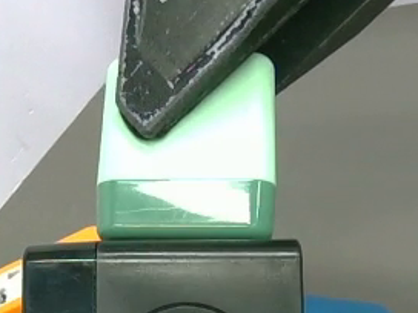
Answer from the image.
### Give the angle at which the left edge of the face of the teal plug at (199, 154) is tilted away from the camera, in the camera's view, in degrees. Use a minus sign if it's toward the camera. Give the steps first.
Normal (right, down, forward): [0.04, -0.48, -0.88]
Result: -2

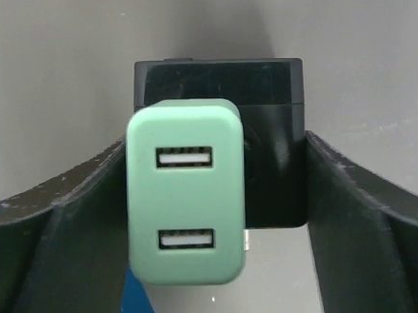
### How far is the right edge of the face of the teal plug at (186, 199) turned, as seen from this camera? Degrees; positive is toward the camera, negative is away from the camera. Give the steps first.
Normal (right, down, forward): [-0.01, 0.14, -0.99]
Result: 4

